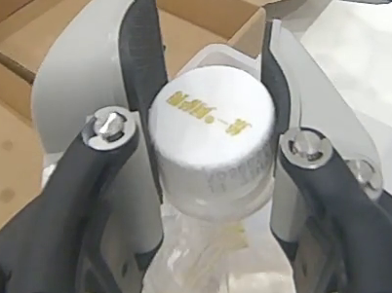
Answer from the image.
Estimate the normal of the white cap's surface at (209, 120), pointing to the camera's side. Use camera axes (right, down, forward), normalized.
(-0.12, -0.55, -0.83)
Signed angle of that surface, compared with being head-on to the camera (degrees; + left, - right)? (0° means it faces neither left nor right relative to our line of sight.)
7
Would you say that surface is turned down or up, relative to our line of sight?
Up
